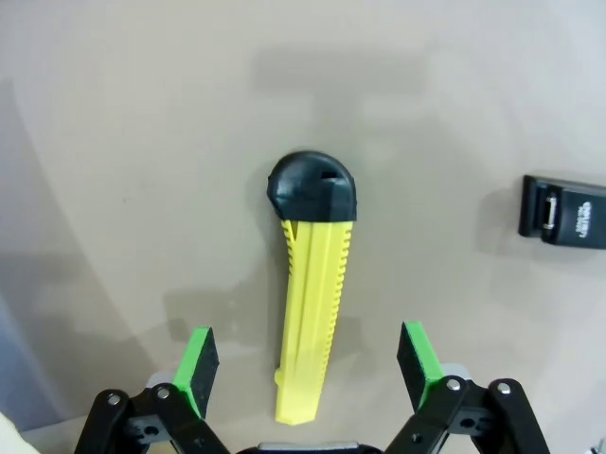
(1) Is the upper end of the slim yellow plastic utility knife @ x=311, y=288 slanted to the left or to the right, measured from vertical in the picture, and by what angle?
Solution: 4° right
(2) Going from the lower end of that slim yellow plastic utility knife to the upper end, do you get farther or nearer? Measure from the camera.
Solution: Nearer
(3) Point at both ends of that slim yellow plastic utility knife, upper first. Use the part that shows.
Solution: x=321, y=152 and x=301, y=425
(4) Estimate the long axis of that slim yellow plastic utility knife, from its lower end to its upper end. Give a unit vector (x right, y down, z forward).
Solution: x=0.06, y=-0.96, z=-0.26
